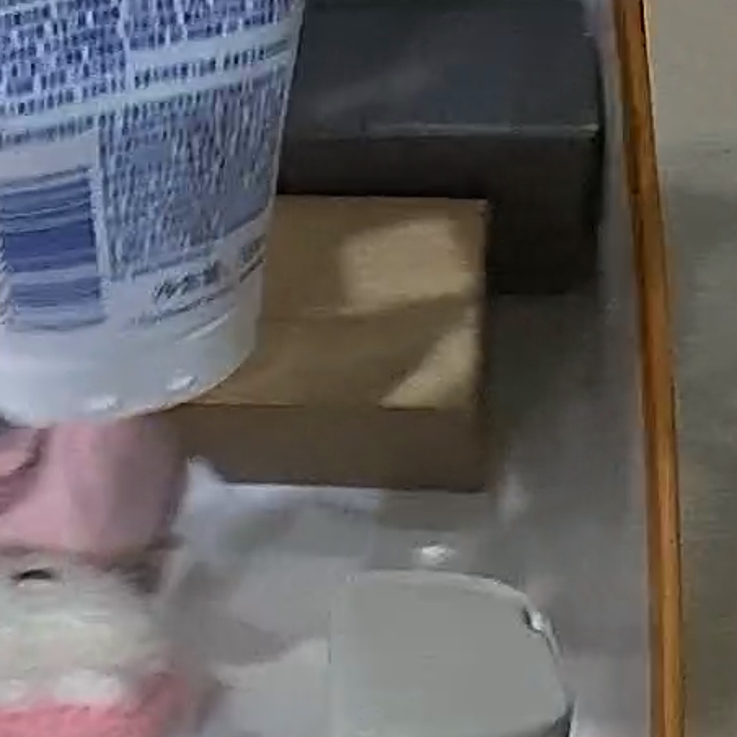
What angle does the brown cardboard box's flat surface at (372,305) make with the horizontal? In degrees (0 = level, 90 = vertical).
4°

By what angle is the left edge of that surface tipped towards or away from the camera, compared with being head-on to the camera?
8° away

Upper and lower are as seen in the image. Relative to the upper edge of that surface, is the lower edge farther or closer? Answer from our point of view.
Closer

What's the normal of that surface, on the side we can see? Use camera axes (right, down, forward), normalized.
(-0.14, -0.32, -0.94)

